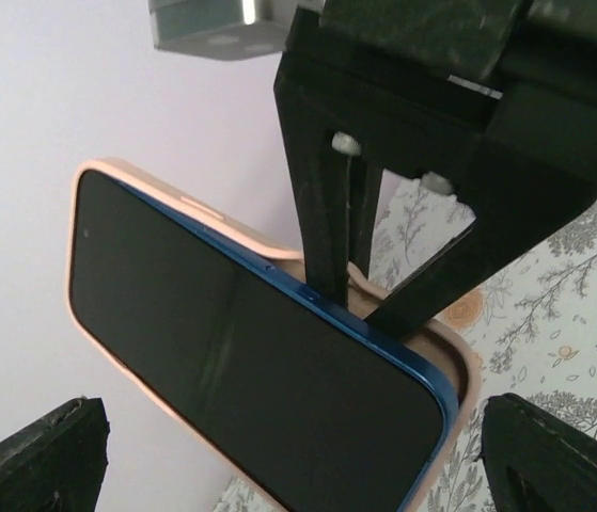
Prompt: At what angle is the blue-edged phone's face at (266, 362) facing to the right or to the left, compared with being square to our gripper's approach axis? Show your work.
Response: Normal (right, down, forward): (-0.54, 0.24, -0.81)
Fingers: (-0.01, -0.42, 0.91)
Result: left by 34°

